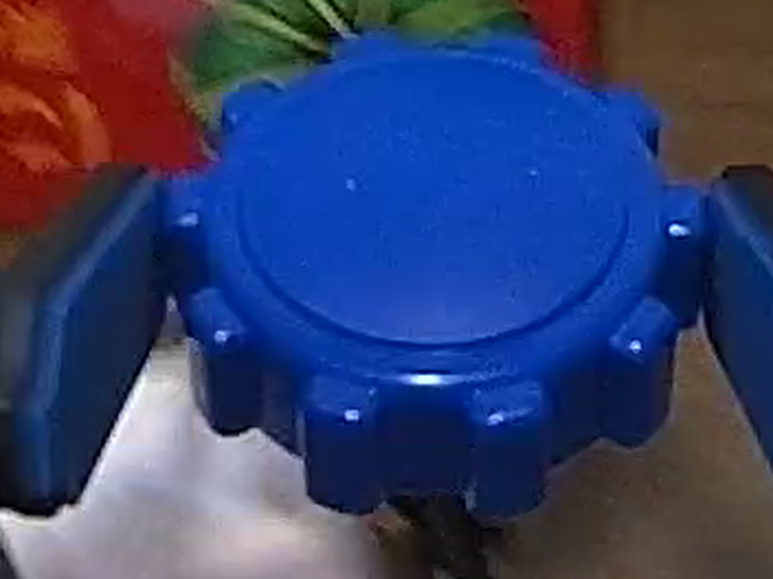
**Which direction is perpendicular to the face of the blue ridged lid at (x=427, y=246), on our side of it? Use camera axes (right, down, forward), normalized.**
x=-0.04, y=-0.63, z=-0.78

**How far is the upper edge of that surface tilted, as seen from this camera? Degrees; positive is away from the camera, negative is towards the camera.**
40

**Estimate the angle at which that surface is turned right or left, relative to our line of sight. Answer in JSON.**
{"direction": "left", "degrees": 2}

